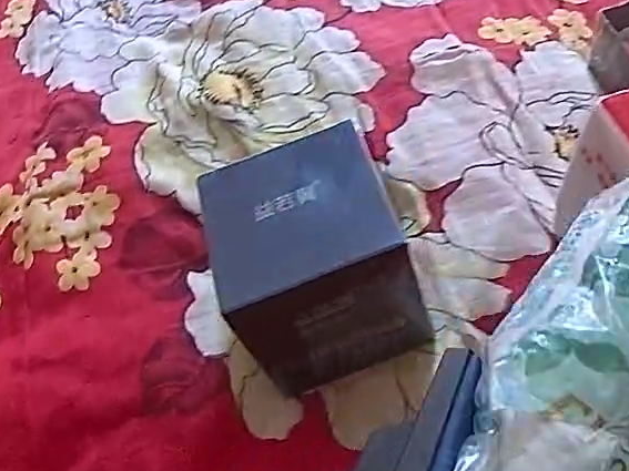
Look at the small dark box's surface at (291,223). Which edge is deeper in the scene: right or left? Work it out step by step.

Normal (right, down, forward): x=-0.27, y=-0.59, z=-0.76
Result: Left.

